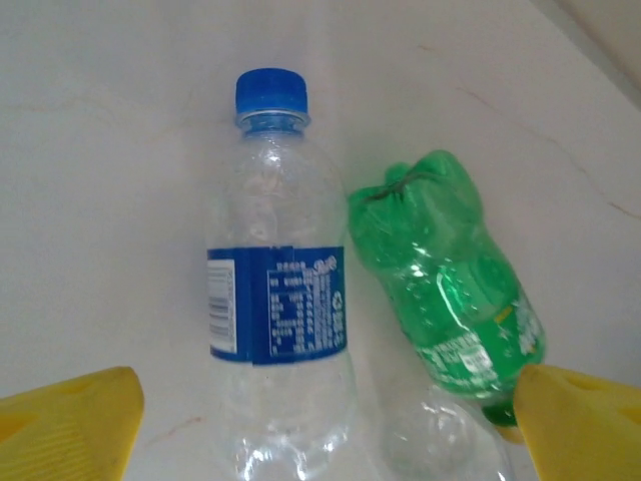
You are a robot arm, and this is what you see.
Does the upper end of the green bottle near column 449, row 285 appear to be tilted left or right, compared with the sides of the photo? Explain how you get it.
Ends: upper column 390, row 167; lower column 518, row 424
Result: left
